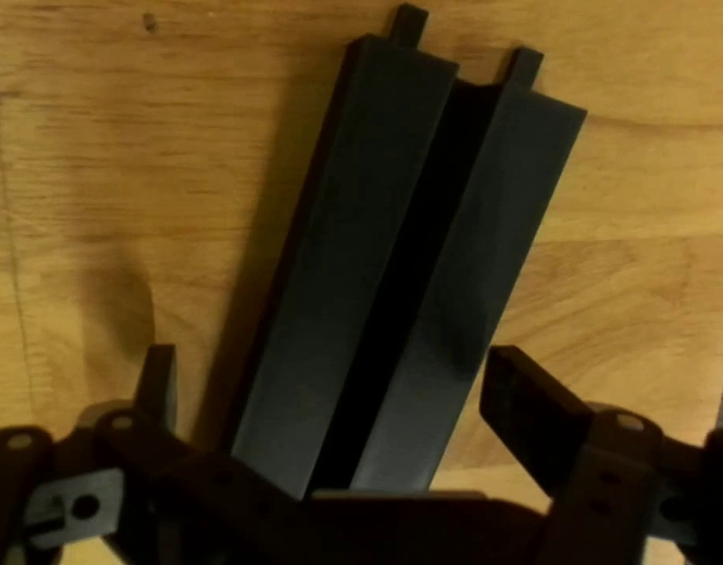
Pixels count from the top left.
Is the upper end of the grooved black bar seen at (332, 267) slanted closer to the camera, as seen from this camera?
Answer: Yes.
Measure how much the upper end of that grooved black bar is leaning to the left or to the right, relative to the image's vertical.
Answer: 18° to the right.
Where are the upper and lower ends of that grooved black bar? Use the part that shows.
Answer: (407, 36) and (261, 483)
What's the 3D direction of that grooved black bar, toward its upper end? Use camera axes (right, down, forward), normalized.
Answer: (0.31, -0.94, -0.15)
